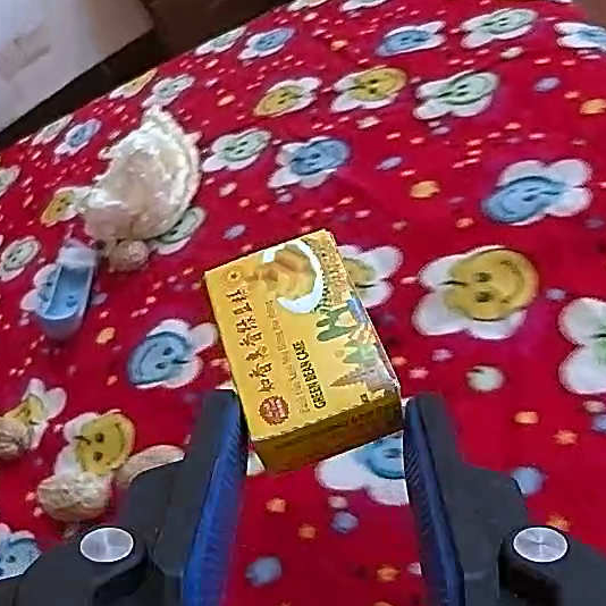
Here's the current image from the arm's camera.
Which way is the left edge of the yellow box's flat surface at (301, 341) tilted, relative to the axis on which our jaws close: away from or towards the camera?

away from the camera

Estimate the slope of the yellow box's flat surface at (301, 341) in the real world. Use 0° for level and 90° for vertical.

16 degrees

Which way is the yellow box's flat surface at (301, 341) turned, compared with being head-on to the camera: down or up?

up

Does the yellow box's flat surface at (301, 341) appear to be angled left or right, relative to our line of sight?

left

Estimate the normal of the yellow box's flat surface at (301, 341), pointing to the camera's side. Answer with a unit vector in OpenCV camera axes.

x=-0.20, y=-0.59, z=-0.78

